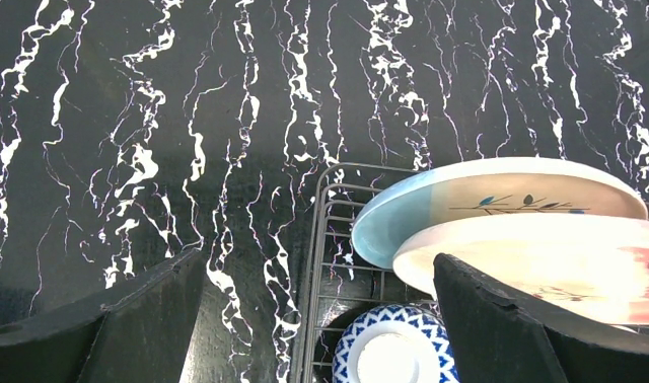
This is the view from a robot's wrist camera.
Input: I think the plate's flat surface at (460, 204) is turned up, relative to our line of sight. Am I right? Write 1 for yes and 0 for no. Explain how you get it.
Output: Normal (right, down, forward): (0.01, 0.85, -0.53)
Result: 0
